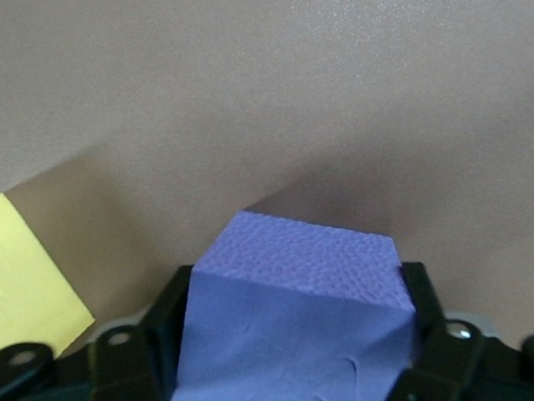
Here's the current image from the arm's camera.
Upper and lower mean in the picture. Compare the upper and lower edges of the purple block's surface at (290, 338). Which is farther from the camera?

Lower

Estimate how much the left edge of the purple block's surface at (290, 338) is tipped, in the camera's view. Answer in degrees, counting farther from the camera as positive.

6

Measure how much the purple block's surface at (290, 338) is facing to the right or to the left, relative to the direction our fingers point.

Left by 1 deg

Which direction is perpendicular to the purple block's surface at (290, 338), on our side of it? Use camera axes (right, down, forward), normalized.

x=-0.15, y=0.20, z=-0.97

